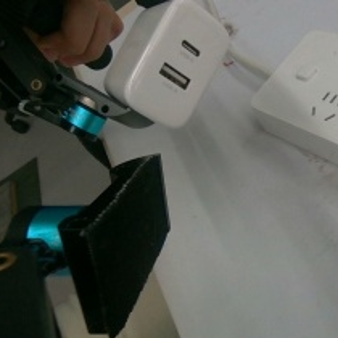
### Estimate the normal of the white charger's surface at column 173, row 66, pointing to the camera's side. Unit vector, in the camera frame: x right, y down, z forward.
x=0.22, y=0.19, z=-0.96

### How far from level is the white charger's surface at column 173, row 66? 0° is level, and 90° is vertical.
65 degrees

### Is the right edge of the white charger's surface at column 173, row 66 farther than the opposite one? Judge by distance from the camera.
yes

